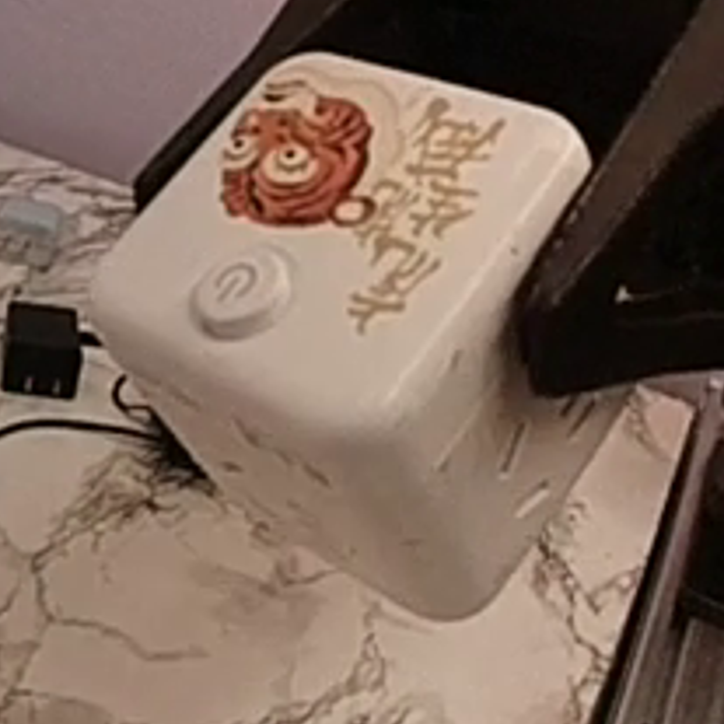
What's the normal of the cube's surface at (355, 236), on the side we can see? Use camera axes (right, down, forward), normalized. (-0.30, -0.52, -0.80)
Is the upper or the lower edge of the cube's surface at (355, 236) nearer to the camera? the lower edge
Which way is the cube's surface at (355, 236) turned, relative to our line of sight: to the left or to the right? to the left
